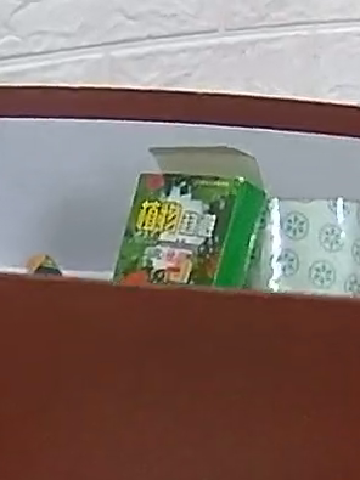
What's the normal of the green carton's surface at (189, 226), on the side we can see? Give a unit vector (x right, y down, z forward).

[-0.39, -0.42, -0.82]

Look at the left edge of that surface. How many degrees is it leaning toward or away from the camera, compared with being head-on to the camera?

25° away.

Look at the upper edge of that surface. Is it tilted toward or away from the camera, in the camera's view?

Away.

